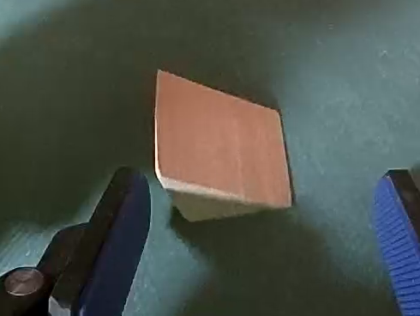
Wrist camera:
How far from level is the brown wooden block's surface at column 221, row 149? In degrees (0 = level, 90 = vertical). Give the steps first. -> Normal (right, down, forward): x=0.48, y=-0.41, z=-0.77
Up: x=-0.22, y=-0.46, z=-0.86
Result: 42 degrees
